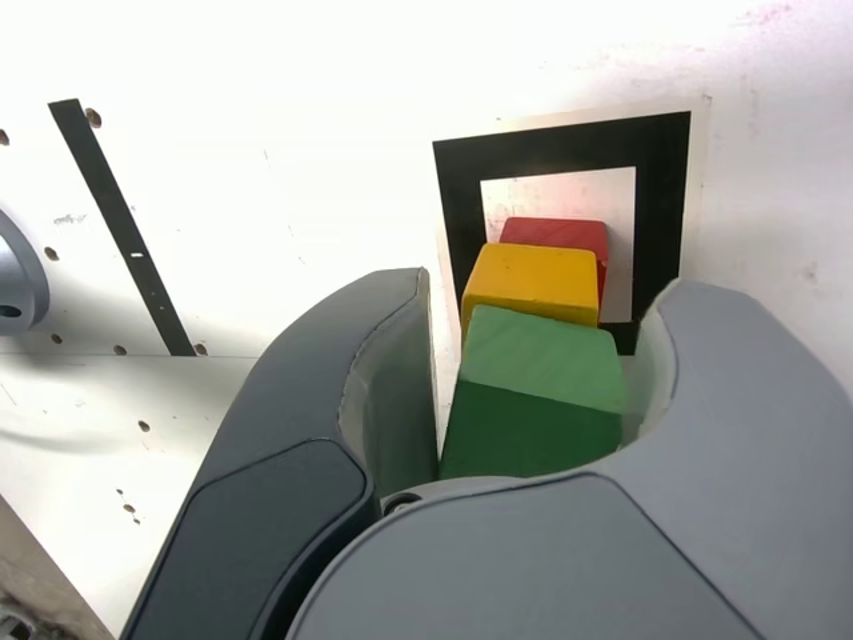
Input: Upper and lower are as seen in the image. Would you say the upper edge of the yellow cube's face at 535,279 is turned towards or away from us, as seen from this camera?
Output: away
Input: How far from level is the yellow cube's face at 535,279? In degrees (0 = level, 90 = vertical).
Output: 88°
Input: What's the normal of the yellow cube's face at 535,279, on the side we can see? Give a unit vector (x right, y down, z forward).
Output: x=-0.04, y=-0.84, z=-0.54
